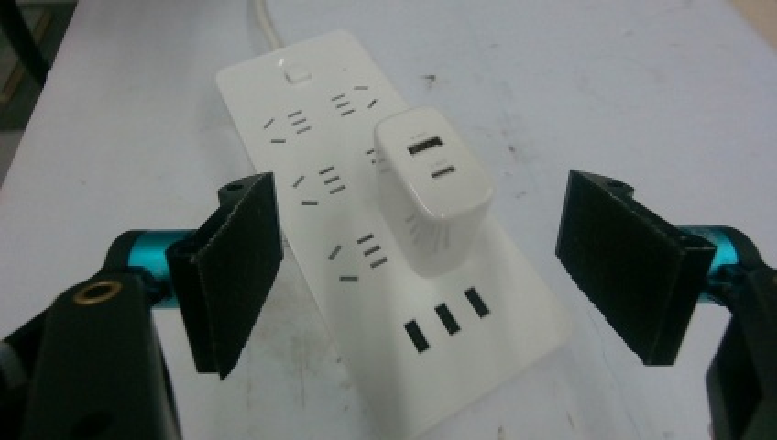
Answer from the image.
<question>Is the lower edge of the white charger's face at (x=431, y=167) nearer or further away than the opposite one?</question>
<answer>Nearer.</answer>
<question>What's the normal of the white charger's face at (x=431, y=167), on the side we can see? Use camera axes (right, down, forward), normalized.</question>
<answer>(-0.04, -0.49, -0.87)</answer>
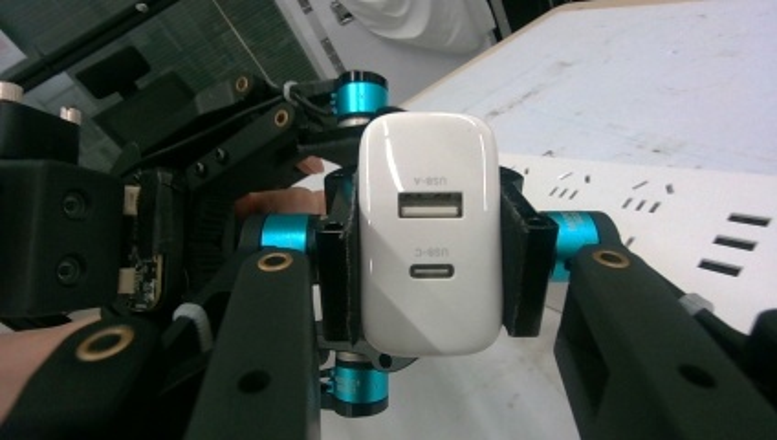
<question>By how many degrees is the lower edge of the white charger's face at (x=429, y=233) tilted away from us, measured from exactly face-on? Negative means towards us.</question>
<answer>-1</answer>
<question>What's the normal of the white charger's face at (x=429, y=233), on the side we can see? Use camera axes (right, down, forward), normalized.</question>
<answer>(0.01, -0.05, -1.00)</answer>
